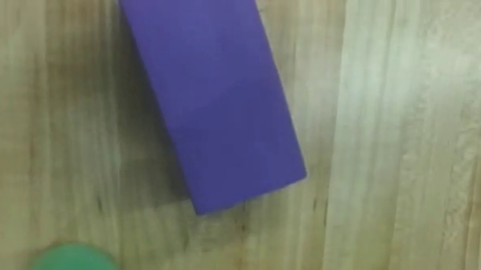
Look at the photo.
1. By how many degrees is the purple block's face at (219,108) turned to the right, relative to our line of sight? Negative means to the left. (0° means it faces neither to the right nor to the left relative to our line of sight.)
5
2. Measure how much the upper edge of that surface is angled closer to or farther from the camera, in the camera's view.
Farther by 3°
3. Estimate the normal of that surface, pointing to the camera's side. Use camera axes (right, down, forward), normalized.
(0.12, 0.00, -0.99)
